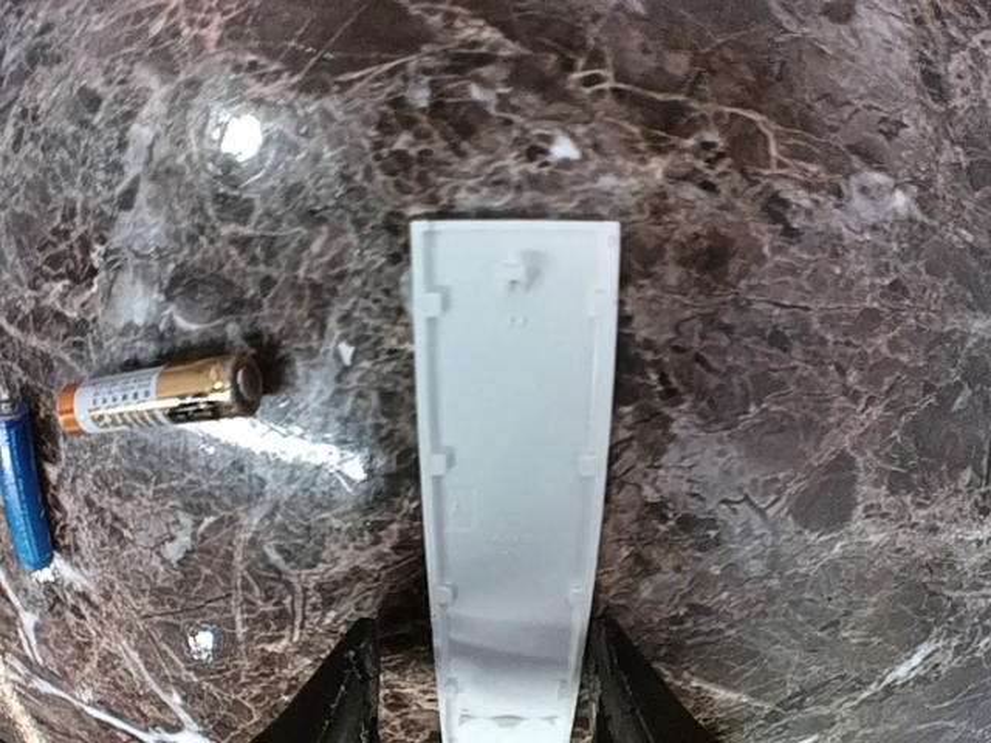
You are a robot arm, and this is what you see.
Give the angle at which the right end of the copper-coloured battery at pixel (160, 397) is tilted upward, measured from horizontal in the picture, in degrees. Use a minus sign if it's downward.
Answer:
10
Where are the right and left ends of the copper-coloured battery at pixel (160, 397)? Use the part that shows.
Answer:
(261, 381) and (58, 415)
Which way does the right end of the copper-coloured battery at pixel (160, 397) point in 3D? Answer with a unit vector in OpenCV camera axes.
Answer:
[0.99, -0.14, -0.04]
